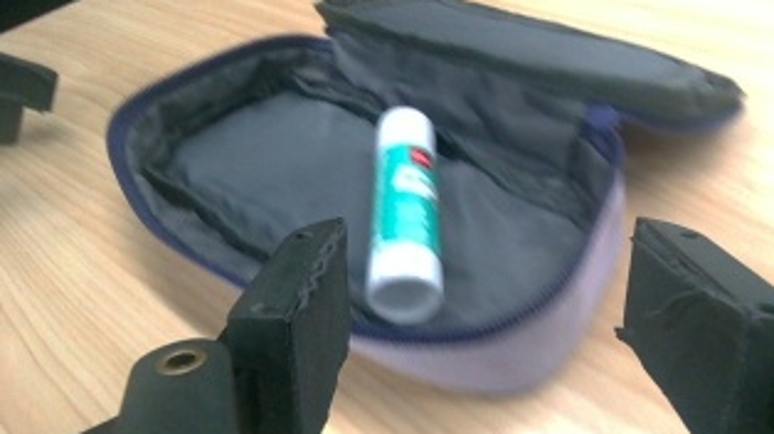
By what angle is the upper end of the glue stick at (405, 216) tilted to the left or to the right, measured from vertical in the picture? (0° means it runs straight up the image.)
1 degree to the right
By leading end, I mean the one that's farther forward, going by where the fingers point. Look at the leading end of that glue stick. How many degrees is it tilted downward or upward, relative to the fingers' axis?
28 degrees upward
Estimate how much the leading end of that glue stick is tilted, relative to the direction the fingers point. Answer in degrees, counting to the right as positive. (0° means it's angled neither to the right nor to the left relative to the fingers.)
-3
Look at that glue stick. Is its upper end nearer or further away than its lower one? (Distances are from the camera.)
further away
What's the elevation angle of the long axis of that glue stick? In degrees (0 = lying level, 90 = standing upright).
1 degree
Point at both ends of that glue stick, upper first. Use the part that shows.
(406, 107) and (404, 324)
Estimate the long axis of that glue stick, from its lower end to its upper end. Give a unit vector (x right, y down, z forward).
[0.03, -0.71, 0.70]
